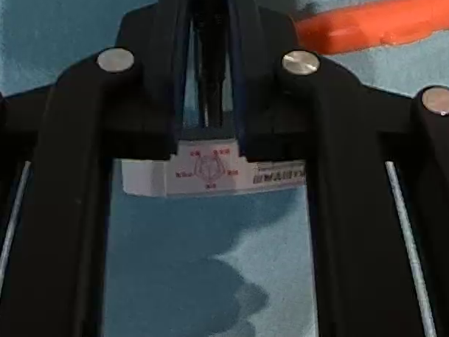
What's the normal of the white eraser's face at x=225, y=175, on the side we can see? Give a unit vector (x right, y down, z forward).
[0.10, 0.19, -0.98]
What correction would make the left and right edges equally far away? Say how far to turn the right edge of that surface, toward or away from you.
turn it 6° toward me
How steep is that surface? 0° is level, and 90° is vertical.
4°
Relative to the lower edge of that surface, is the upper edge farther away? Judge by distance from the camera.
no
